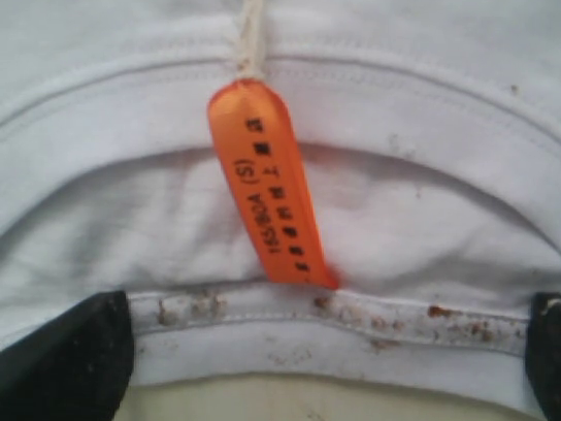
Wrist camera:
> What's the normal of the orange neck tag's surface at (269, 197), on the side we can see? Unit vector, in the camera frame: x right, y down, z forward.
[-0.15, 0.51, -0.85]
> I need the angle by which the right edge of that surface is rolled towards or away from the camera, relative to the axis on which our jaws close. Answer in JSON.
{"direction": "towards", "degrees": 4}
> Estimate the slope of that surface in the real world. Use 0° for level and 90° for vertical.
13 degrees
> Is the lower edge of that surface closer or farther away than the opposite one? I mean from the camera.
Farther away
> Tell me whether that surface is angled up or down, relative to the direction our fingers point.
Down
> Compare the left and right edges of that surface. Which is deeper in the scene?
The left edge
